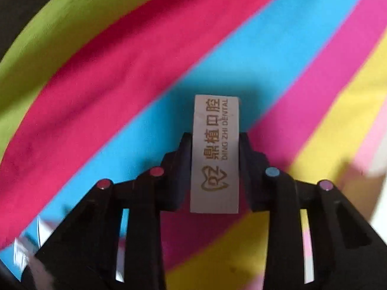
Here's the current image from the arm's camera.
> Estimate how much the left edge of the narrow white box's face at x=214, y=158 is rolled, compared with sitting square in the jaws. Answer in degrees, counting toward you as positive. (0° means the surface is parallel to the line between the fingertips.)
3
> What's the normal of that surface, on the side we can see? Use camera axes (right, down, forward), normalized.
(-0.05, -0.11, -0.99)
